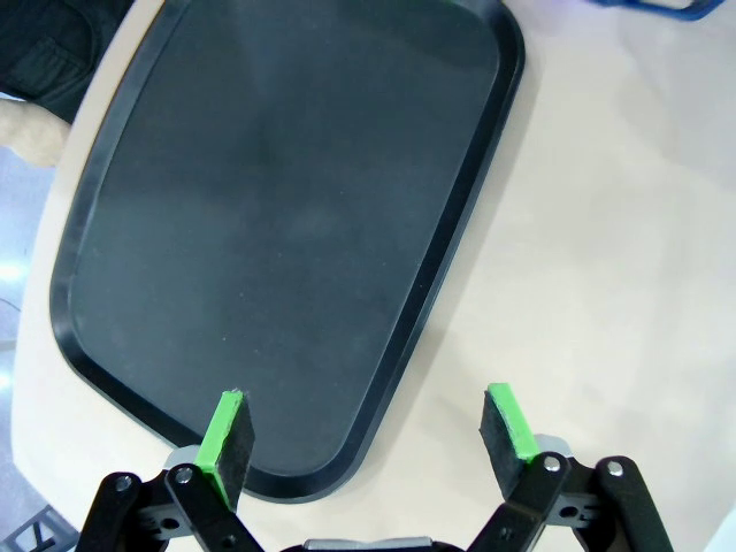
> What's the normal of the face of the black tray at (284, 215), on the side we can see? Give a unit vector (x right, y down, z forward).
x=-0.17, y=-0.02, z=-0.98
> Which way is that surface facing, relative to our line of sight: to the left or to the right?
to the left
